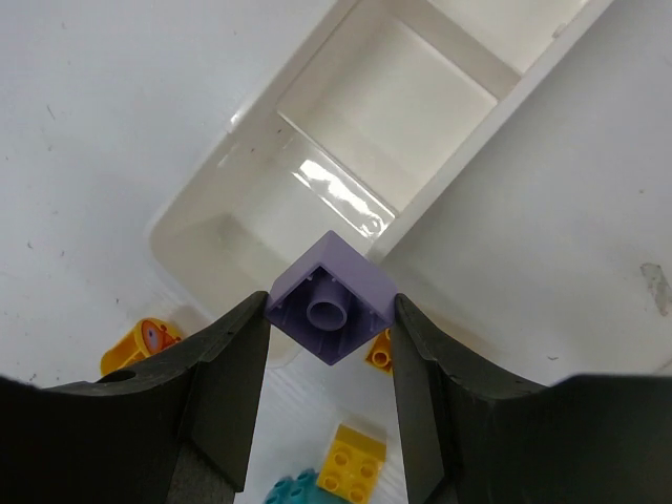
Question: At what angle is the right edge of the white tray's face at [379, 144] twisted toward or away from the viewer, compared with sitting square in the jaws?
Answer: Toward the viewer by 8 degrees

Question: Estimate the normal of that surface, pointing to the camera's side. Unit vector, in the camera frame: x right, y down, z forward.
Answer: x=-0.17, y=0.06, z=-0.98

